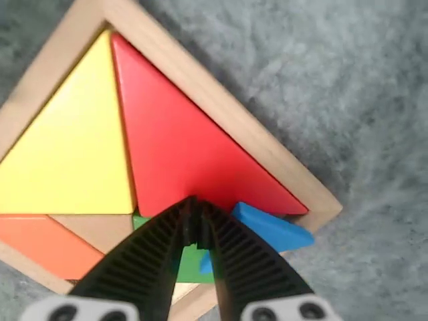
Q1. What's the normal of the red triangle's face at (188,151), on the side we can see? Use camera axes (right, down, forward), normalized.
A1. x=-0.01, y=0.42, z=-0.91

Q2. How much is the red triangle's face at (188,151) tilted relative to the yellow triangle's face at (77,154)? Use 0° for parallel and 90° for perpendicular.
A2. 1 degree

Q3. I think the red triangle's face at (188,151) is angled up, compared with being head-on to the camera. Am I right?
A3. no

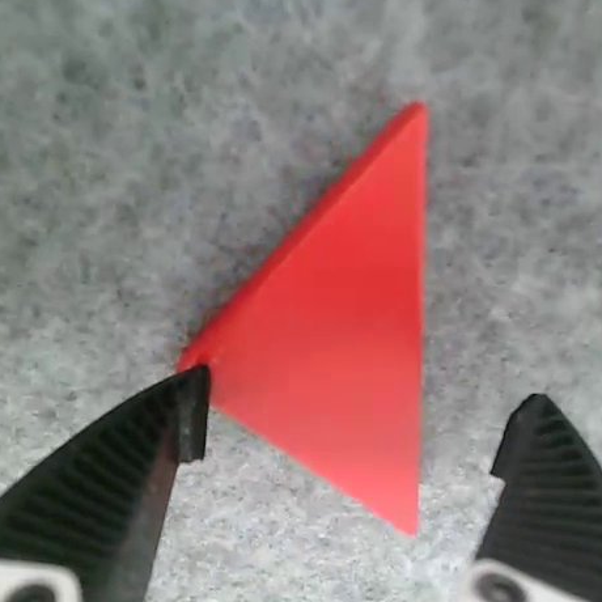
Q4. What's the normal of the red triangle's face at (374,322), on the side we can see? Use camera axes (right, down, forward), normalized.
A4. x=0.24, y=0.51, z=-0.83

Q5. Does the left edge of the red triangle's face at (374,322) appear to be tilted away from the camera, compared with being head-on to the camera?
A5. no

